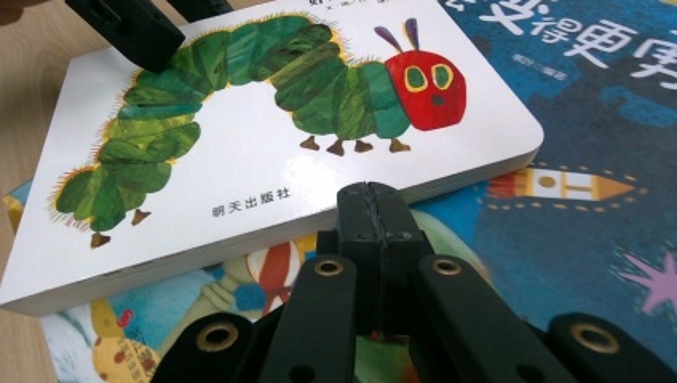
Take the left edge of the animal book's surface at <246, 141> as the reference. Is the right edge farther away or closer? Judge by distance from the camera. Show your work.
Normal (right, down, forward): x=-0.13, y=-0.53, z=-0.84
Result: closer
